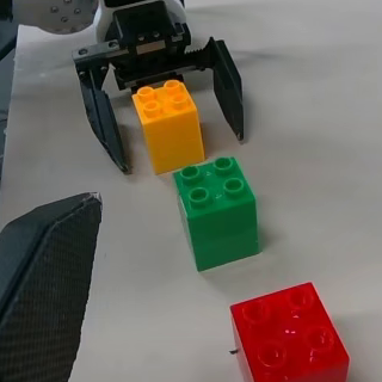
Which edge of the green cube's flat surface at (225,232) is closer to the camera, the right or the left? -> Left
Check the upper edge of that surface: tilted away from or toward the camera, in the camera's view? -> Toward
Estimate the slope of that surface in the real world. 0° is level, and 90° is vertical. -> 89°
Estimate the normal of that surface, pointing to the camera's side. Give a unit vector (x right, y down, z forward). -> [0.24, 0.66, -0.71]
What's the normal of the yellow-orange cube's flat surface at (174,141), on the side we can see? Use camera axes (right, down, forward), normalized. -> [0.24, 0.66, -0.71]
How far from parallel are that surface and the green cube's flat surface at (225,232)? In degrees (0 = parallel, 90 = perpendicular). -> 0°
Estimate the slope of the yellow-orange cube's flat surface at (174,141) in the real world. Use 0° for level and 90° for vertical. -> 90°
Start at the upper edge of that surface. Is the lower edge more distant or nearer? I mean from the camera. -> More distant
